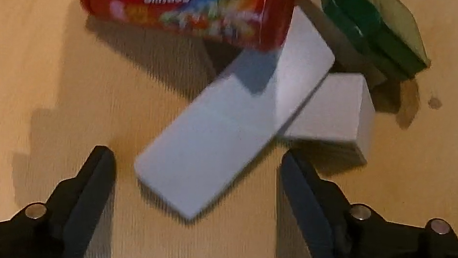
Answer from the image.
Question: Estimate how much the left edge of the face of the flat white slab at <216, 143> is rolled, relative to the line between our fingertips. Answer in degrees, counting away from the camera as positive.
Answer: -4

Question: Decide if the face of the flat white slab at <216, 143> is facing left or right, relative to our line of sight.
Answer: Right.

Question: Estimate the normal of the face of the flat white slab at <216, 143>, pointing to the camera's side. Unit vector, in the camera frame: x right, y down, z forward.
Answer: x=0.19, y=0.00, z=-0.98

